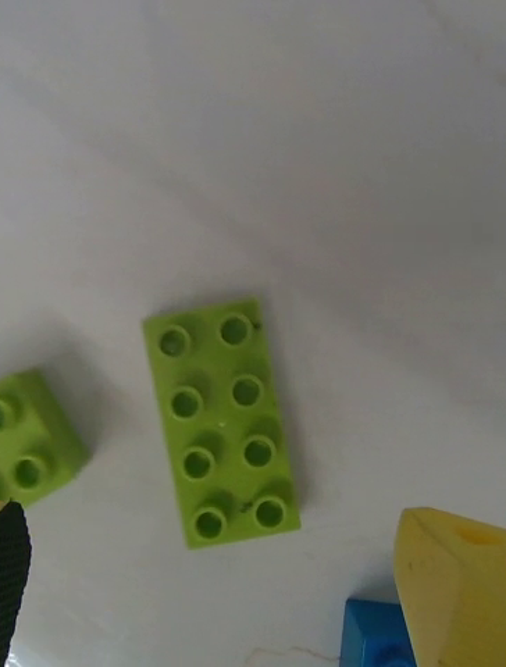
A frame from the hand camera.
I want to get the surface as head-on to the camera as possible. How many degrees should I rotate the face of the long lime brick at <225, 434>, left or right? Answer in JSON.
{"turn": "left", "degrees": 3}

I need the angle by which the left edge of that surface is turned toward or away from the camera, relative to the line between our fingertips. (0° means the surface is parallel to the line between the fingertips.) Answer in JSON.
{"direction": "toward", "degrees": 1}

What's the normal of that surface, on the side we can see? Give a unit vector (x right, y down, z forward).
[0.10, 0.02, -1.00]

